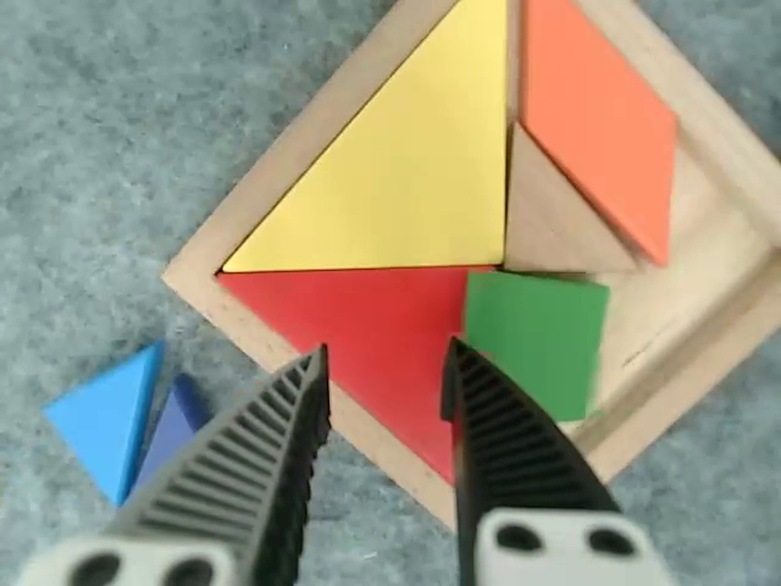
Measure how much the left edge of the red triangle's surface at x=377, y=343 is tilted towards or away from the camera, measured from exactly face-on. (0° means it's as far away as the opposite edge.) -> 2 degrees away
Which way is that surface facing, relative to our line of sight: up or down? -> down
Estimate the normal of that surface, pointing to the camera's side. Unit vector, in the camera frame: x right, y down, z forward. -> x=0.00, y=0.19, z=-0.98
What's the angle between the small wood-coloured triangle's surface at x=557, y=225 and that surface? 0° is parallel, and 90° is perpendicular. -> 1 degree
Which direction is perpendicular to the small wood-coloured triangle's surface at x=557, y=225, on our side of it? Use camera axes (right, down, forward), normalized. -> x=0.01, y=0.19, z=-0.98
